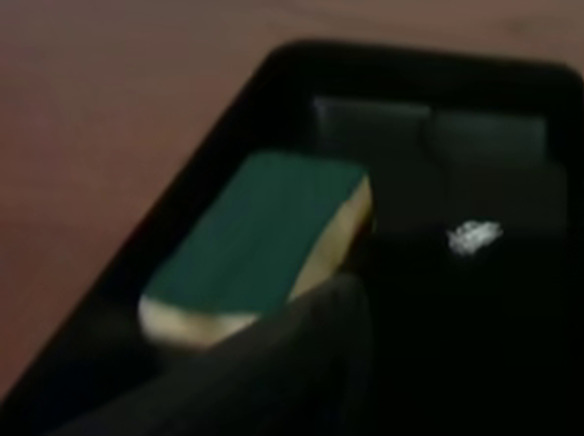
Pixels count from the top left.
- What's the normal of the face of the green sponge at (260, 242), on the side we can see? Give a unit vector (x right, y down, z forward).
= [-0.17, -0.68, -0.71]
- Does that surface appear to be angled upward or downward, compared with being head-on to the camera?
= up
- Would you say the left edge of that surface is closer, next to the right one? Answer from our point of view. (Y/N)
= N
